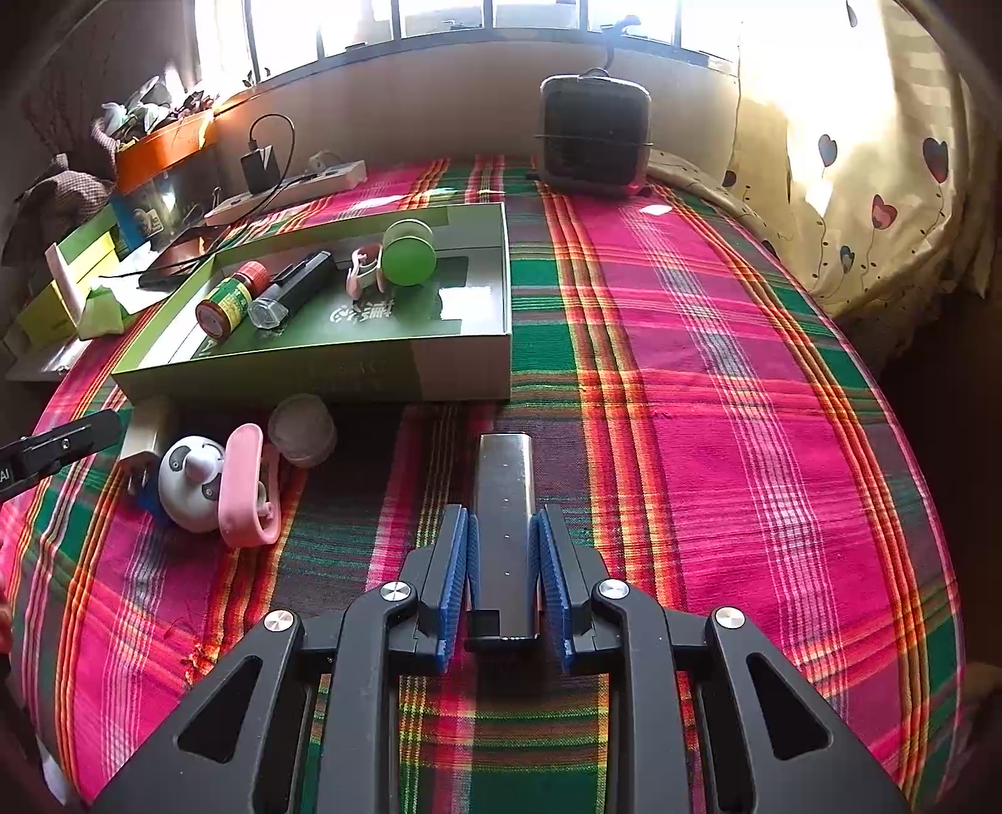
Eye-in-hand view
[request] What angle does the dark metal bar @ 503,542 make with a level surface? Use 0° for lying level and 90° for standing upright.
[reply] 1 deg.
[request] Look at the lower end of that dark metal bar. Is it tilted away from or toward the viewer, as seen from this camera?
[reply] Toward the viewer.
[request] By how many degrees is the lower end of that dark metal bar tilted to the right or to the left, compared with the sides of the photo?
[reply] To the left by 1 deg.
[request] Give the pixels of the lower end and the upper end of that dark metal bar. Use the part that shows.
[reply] 501,651 and 504,433
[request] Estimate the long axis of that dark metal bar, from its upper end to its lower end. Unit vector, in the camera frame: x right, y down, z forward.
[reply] [-0.01, 0.74, -0.67]
